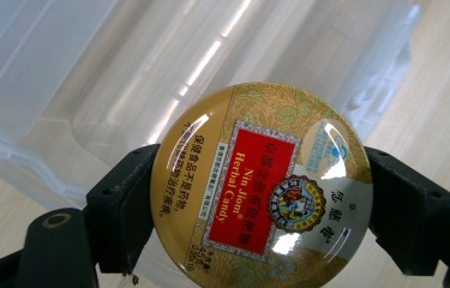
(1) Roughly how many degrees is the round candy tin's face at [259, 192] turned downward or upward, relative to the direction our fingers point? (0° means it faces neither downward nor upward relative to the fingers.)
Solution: Up by 17 degrees
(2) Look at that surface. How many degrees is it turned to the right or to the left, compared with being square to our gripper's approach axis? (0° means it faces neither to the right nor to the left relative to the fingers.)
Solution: Left by 1 degree
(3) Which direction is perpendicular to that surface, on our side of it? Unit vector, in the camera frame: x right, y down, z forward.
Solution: x=-0.05, y=0.01, z=-1.00
